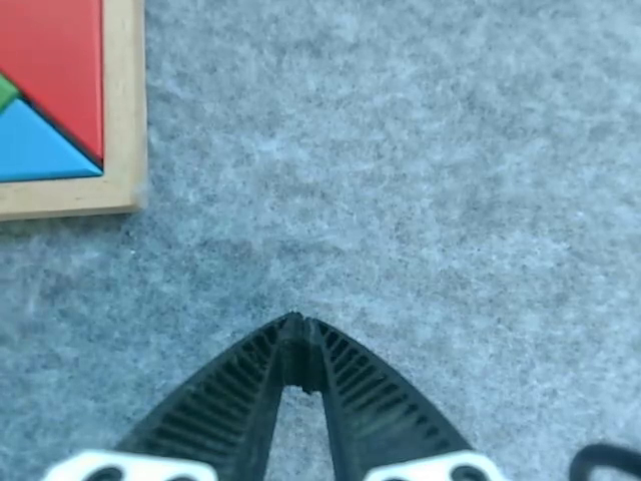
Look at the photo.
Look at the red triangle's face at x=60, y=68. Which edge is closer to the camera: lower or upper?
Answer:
lower
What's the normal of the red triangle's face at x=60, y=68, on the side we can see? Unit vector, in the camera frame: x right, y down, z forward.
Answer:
(0.02, -0.14, -0.99)
